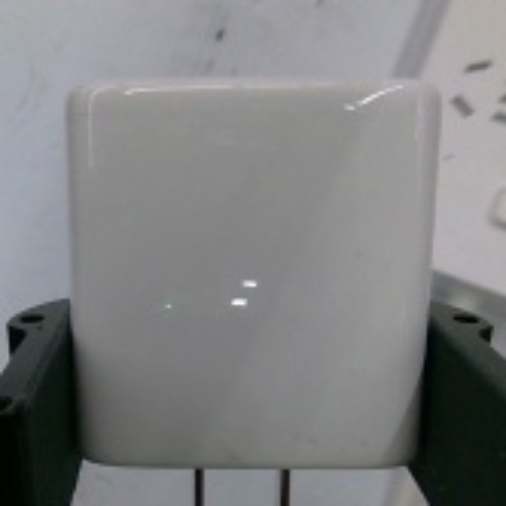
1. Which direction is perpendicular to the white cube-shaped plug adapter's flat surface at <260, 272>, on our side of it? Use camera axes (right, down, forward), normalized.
[0.07, 0.07, -0.99]
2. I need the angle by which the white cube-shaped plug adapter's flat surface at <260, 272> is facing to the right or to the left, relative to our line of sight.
to the right by 5°
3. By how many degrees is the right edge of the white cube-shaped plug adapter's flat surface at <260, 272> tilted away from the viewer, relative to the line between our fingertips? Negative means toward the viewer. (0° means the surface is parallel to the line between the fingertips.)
-2
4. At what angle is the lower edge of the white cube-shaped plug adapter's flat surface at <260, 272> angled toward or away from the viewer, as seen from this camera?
away from the viewer by 6°
